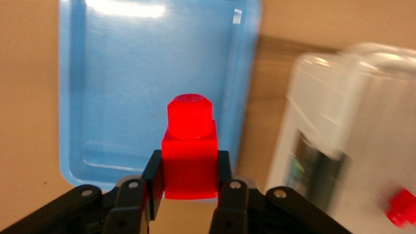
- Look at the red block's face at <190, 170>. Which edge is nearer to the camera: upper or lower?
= Upper
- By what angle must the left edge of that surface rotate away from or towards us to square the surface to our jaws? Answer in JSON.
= {"turn": "none", "degrees": 0}
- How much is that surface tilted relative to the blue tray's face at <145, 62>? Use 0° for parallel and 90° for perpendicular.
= 5 degrees
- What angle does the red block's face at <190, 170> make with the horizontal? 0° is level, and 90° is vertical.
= 5 degrees
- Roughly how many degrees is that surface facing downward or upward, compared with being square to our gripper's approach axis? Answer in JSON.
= {"direction": "down", "degrees": 3}
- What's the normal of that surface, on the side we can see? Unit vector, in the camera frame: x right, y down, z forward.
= (0.01, 0.29, -0.96)
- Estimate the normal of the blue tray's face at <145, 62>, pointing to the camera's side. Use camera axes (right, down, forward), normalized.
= (0.03, 0.37, -0.93)
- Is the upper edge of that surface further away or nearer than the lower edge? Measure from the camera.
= Nearer
